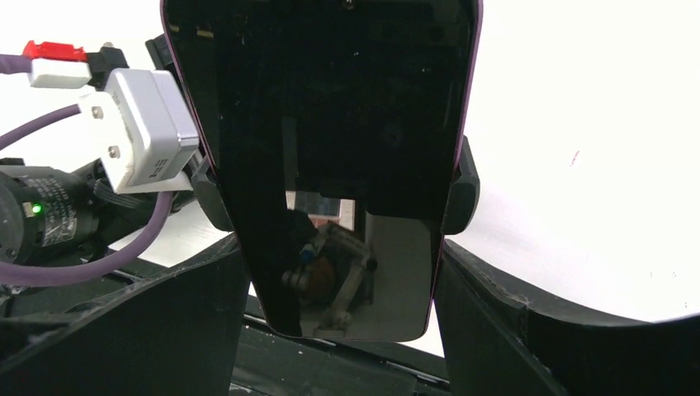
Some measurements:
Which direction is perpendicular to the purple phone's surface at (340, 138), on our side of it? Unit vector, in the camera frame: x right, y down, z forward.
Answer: [-0.05, 0.65, -0.76]
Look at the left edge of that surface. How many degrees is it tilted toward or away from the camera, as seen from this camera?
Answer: away by 5°
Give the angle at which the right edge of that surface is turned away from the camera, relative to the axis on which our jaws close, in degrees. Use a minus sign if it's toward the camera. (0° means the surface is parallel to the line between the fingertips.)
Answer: -3
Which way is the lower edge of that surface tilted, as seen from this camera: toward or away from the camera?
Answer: away
